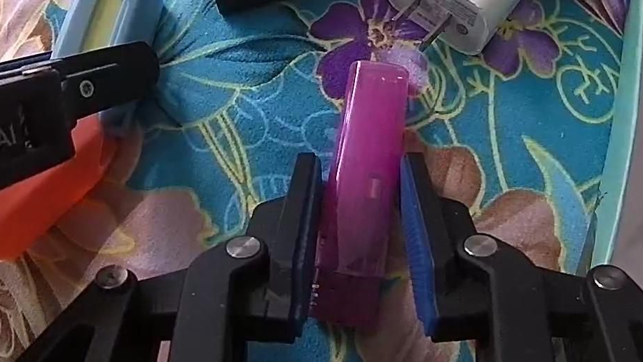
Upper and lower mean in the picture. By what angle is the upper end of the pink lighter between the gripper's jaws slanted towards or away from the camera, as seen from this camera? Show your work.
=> Ends: upper (381, 62); lower (338, 326)
Axis, lower to upper (right, down, forward): (0.19, -0.96, 0.22)
Result: away by 13 degrees
